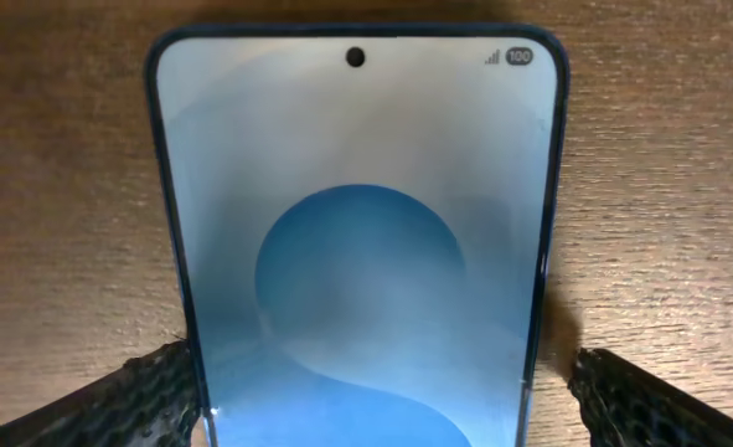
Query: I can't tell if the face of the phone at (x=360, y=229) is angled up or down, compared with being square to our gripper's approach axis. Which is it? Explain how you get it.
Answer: Normal (right, down, forward): (-0.05, 0.29, -0.95)
Fingers: (0.07, -0.44, 0.90)
Result: Up.
